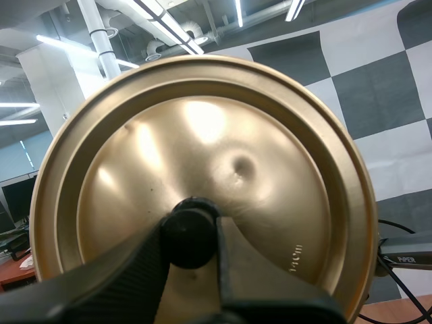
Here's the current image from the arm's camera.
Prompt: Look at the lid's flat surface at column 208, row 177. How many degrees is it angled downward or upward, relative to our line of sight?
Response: 0°

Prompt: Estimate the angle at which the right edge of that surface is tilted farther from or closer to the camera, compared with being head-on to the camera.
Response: 7° closer to the camera

